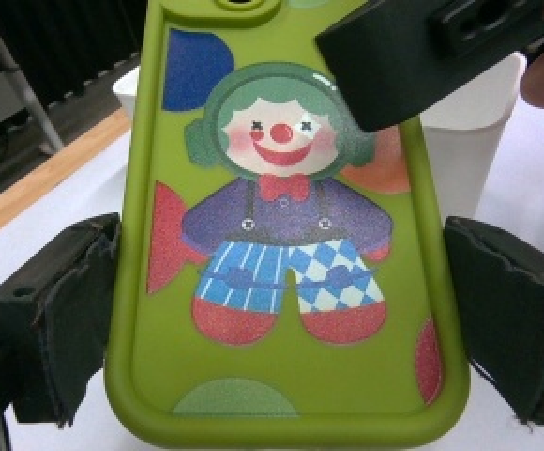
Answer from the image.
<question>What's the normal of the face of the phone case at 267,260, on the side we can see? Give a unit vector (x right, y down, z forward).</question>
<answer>(0.08, -0.37, -0.93)</answer>
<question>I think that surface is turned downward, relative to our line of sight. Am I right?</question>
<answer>No</answer>
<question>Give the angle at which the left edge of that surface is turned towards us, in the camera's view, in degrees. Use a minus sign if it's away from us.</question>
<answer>4</answer>
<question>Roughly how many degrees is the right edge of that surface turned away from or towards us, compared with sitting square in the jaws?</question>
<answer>0 degrees</answer>
